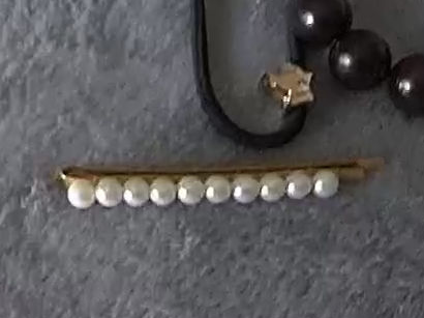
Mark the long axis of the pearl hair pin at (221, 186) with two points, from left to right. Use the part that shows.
(58, 188) and (382, 172)
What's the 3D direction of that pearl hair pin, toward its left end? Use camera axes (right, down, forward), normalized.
x=-1.00, y=0.05, z=-0.04
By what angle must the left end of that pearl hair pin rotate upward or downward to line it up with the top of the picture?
Turn it up by 3 degrees.
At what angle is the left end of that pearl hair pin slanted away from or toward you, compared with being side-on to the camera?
Toward by 3 degrees.
